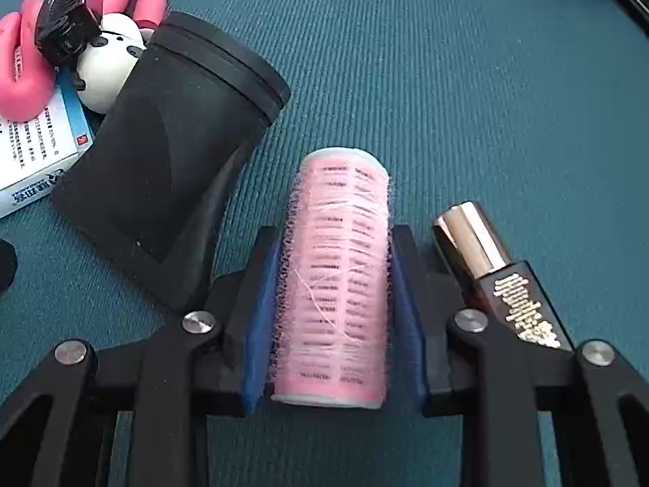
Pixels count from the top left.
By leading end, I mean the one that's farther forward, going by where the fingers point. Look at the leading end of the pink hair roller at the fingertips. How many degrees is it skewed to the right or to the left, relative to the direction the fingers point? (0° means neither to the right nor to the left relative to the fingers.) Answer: Right by 4°
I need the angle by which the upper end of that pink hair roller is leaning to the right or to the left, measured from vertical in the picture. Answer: Right by 4°
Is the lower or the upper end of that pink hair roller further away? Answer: Upper
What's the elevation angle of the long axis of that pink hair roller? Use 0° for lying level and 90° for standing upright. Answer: 2°
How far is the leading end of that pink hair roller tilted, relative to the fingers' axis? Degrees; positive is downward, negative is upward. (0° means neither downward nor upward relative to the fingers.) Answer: -35
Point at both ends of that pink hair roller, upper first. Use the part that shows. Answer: (343,147) and (327,407)
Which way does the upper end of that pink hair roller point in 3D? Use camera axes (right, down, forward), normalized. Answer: x=0.07, y=-0.90, z=0.43
